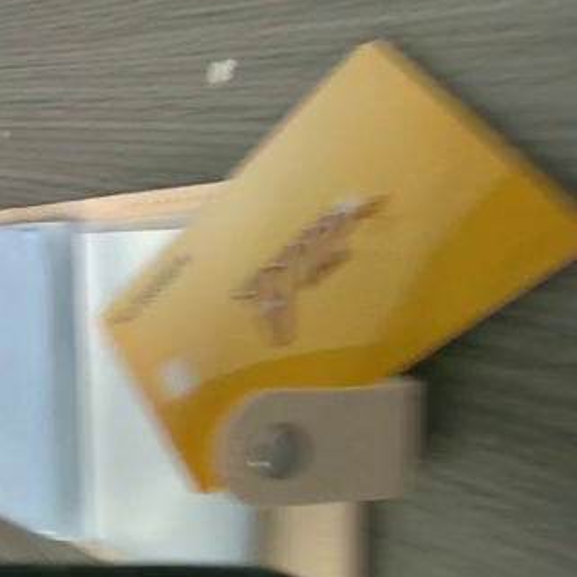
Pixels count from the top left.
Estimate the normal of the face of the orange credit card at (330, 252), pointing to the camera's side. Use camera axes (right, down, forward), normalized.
(-0.49, -0.08, -0.87)
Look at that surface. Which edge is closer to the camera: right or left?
the right edge
